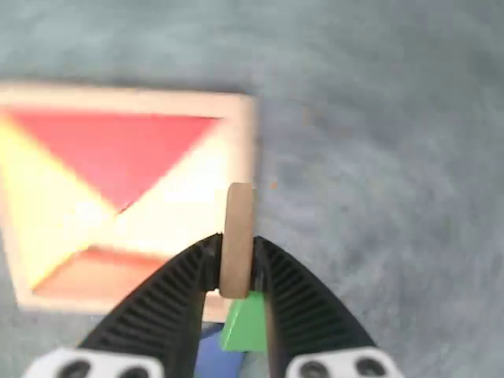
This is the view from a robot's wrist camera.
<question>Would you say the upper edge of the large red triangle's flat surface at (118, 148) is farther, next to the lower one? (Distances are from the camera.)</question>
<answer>No.</answer>
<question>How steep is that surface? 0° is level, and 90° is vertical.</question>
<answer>2 deg.</answer>
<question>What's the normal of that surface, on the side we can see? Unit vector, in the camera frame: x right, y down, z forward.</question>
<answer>[-0.01, 0.42, -0.91]</answer>
